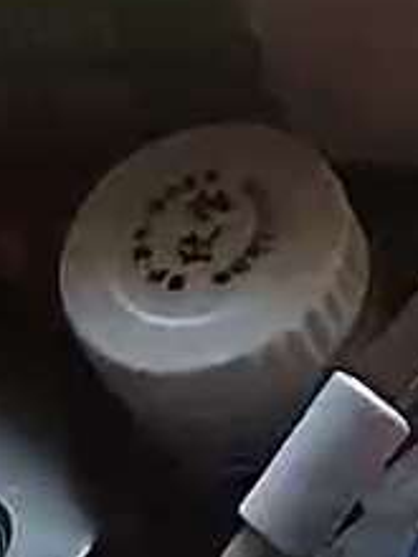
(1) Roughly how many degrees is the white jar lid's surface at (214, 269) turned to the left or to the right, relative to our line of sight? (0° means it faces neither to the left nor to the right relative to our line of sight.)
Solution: 20° to the left.
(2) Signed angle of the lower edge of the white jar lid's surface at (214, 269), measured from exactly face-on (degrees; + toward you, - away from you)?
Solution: 35
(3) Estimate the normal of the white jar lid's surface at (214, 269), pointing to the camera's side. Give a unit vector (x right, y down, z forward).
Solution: x=-0.30, y=-0.54, z=-0.79
